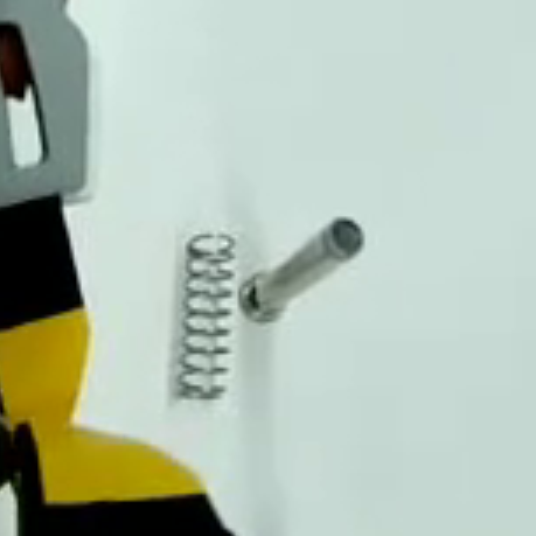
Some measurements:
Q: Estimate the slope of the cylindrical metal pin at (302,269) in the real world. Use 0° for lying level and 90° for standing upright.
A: 90°.
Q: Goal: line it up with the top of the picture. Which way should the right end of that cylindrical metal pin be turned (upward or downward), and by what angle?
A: Turn it down by 36°.
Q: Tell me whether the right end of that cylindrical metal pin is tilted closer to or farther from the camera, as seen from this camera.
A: Closer.
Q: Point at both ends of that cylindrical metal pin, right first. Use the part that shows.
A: (359,226) and (244,311)
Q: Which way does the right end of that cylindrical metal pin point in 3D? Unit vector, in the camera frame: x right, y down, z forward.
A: [0.40, -0.31, -0.86]
